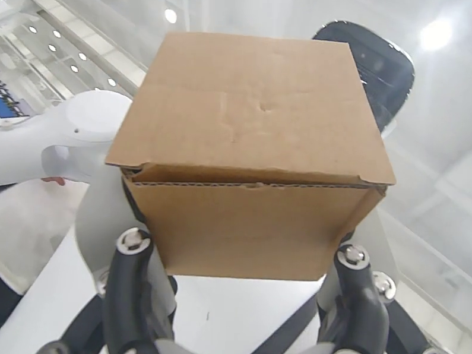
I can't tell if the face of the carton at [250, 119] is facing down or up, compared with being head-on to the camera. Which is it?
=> up
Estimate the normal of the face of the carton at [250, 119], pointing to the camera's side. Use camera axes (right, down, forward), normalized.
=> [0.02, -0.61, -0.80]
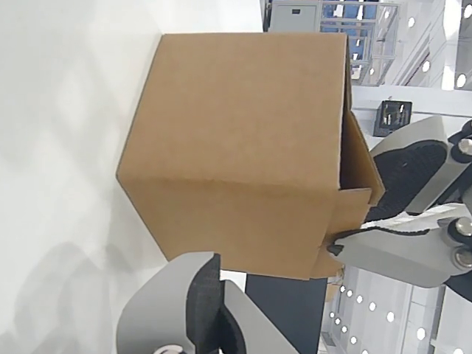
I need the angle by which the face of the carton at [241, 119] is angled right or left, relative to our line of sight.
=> left by 5 degrees
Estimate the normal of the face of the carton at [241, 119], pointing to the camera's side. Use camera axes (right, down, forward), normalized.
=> [-0.07, -0.61, -0.79]
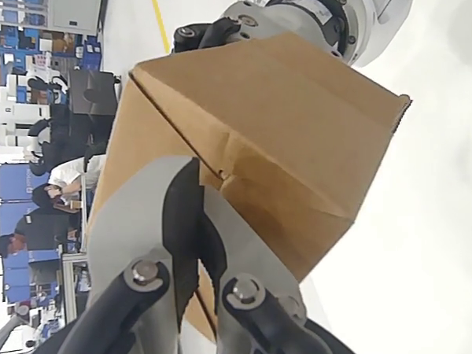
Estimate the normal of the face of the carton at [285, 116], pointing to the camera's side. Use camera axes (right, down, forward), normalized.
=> [0.34, -0.64, -0.69]
